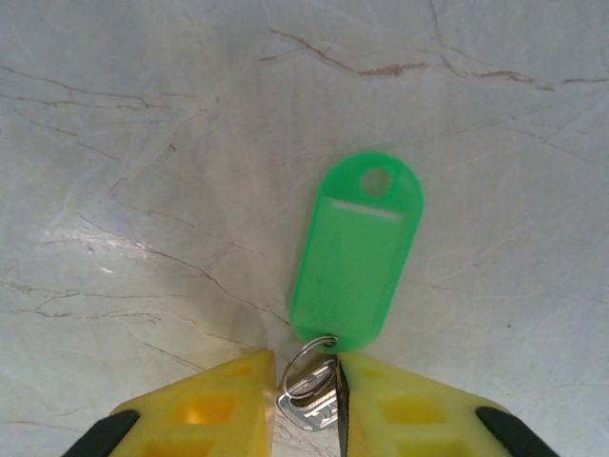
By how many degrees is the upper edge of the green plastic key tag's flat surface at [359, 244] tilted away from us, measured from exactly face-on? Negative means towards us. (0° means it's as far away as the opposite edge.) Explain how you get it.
Normal (right, down, forward): x=0.12, y=0.35, z=-0.93
Result: -24
